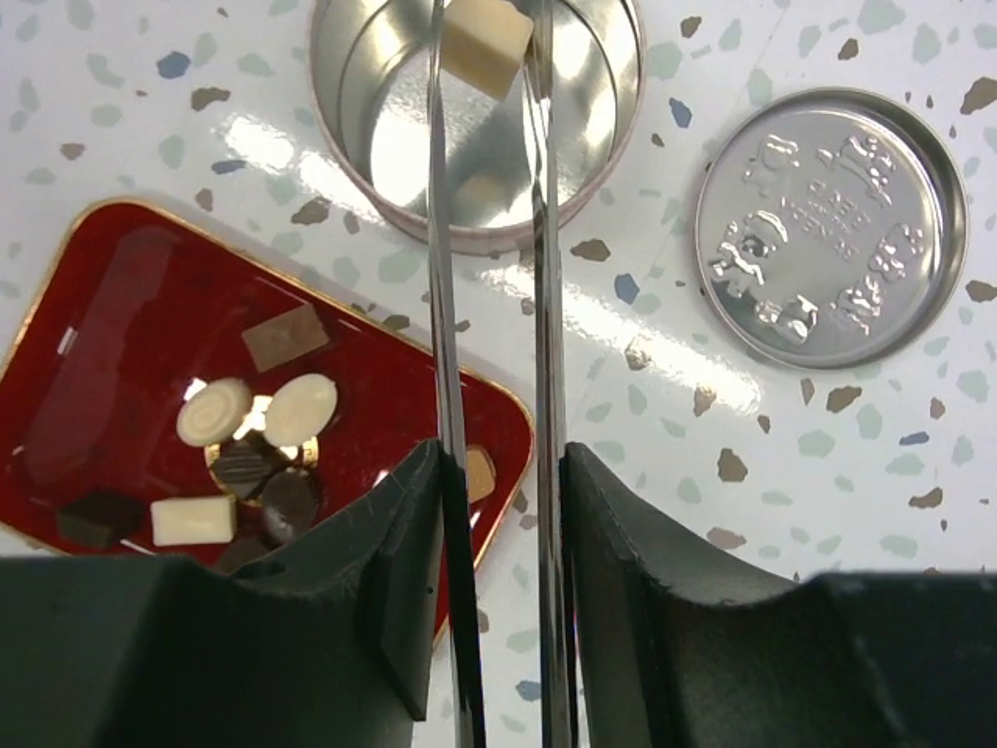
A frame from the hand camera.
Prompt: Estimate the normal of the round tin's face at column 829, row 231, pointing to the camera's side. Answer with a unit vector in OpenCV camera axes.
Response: (0.02, 0.04, -1.00)

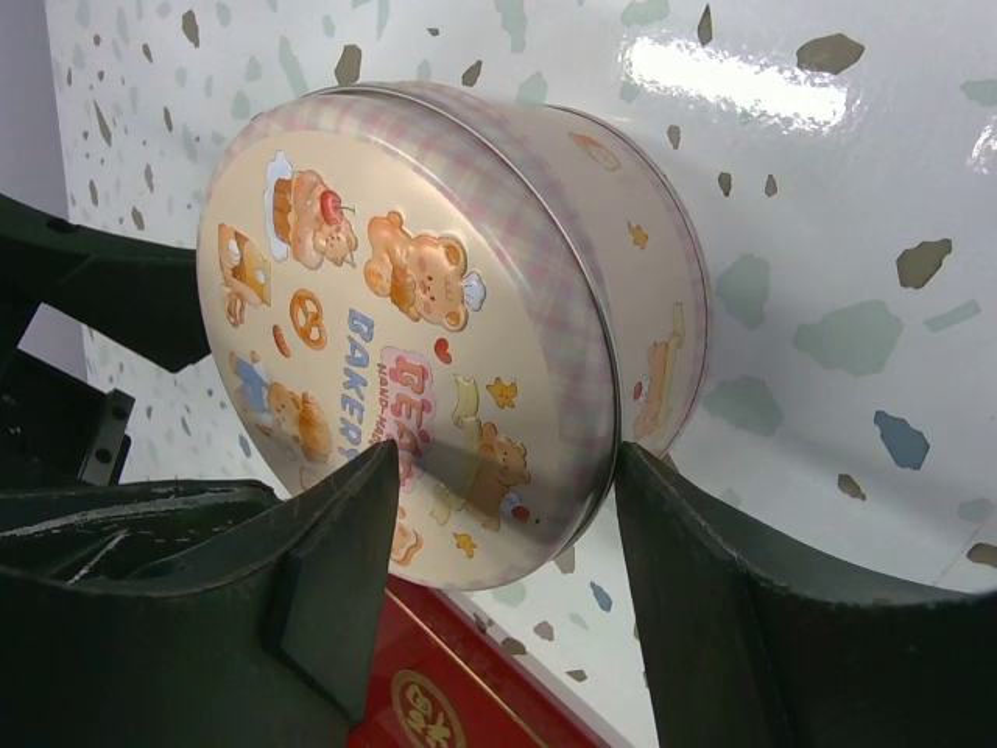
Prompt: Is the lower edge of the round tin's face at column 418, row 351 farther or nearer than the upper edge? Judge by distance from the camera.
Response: farther

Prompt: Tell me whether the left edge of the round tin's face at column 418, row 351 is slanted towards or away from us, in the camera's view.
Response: away

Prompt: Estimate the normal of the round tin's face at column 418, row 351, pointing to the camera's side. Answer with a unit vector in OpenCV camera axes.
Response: (-0.57, 0.36, -0.74)

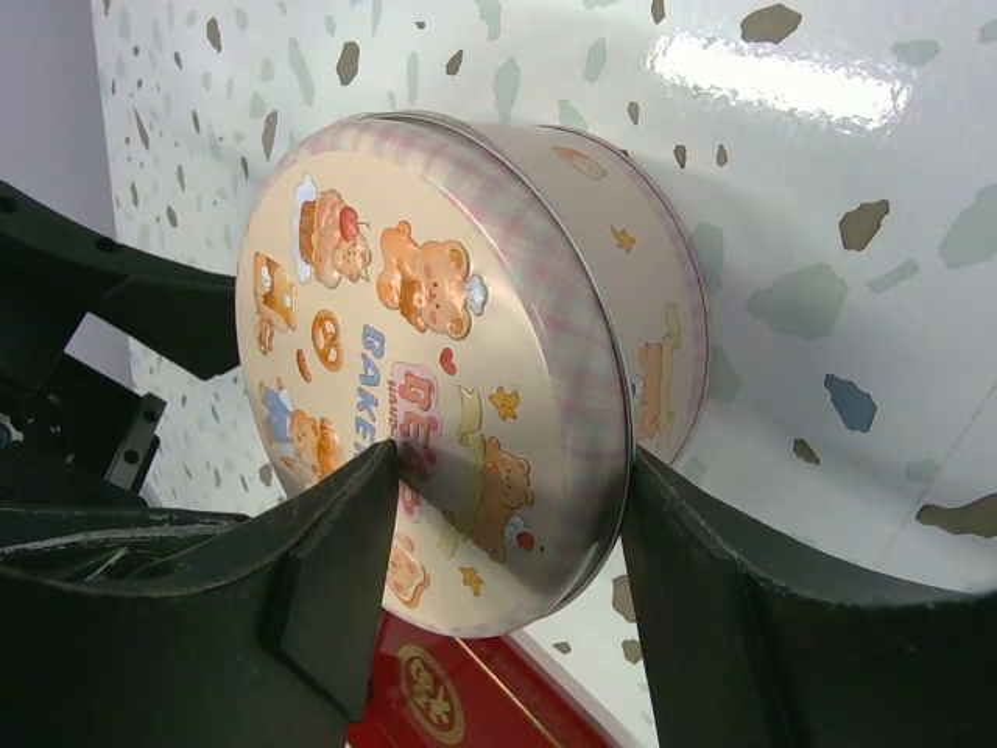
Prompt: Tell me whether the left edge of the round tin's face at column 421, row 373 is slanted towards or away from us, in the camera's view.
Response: away

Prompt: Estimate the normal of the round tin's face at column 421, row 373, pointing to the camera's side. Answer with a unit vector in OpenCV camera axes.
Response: (-0.63, 0.26, -0.73)

